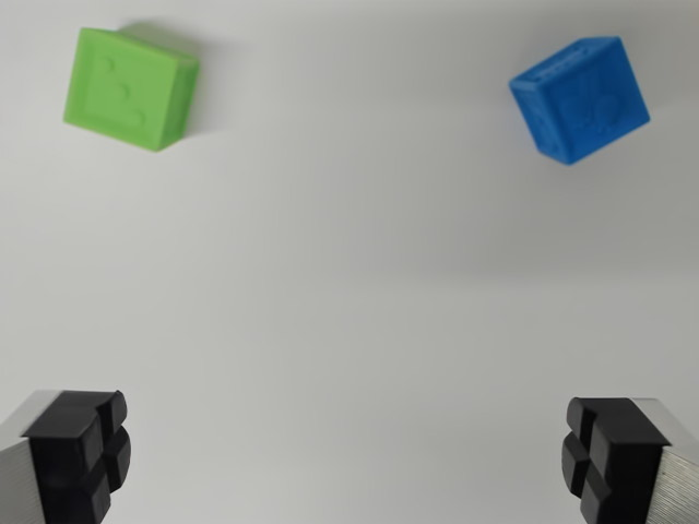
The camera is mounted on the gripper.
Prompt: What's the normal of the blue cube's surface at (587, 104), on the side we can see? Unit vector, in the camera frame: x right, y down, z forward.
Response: [0.01, 0.30, -0.95]

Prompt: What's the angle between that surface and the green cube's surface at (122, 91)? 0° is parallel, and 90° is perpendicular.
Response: 8°

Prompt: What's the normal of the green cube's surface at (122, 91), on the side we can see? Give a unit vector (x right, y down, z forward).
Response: [0.11, 0.39, -0.92]

